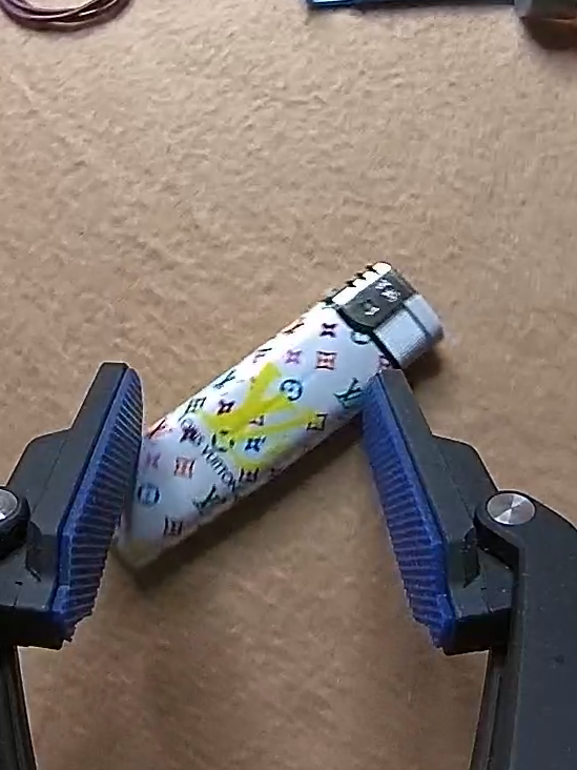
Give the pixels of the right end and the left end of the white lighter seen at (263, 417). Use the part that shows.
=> (413, 286) and (106, 540)
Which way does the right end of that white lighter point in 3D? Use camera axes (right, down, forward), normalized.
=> [0.76, -0.64, 0.12]
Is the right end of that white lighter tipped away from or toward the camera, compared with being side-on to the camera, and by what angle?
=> away by 3 degrees
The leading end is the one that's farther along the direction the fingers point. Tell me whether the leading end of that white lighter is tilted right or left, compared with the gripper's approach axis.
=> right
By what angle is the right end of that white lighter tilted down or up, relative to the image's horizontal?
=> up by 40 degrees
